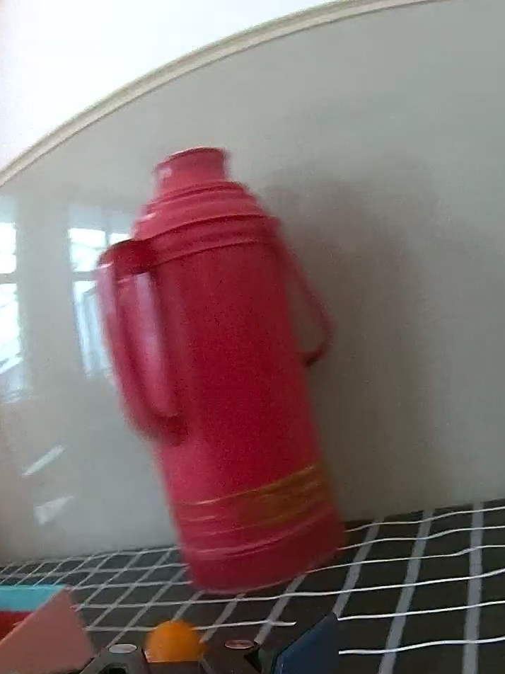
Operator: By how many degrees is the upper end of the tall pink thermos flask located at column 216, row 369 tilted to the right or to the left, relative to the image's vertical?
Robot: left by 13°
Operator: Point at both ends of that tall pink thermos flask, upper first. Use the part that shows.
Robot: column 181, row 151 and column 280, row 582
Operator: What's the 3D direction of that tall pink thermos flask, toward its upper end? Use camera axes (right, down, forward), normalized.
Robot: [-0.23, -0.97, 0.03]
